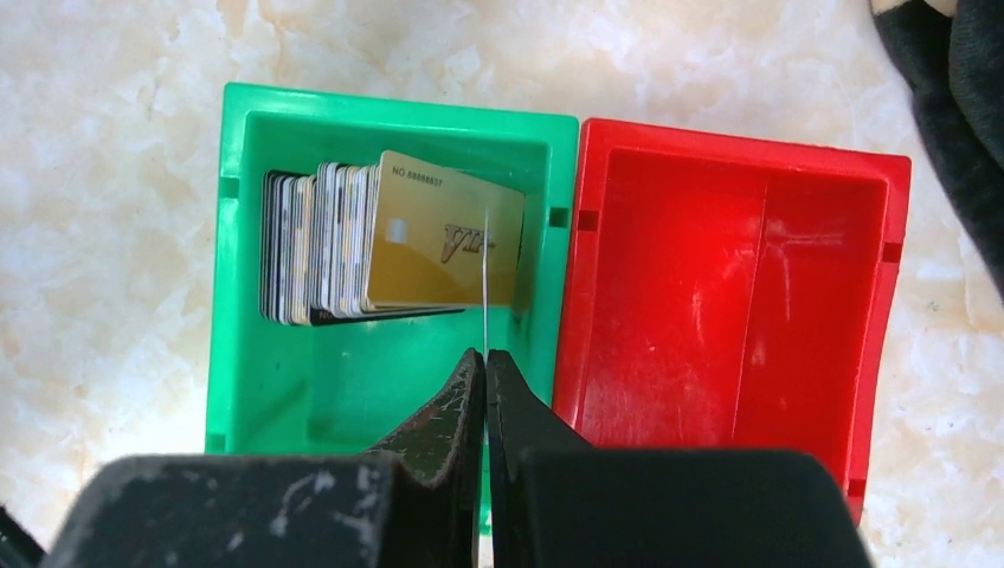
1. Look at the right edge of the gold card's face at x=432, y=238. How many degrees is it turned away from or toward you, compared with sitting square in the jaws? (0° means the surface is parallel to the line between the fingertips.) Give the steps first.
Normal (right, down, forward): [0.79, 0.14, -0.60]
Line between the fingertips: [1.00, 0.01, 0.01]
Result: 52° away.
